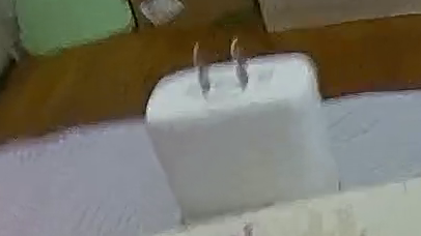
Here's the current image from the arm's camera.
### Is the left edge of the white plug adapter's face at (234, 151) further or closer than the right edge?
further

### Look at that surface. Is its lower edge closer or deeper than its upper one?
deeper

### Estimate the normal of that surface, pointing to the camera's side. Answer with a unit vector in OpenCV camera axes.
[-0.15, 0.46, -0.87]

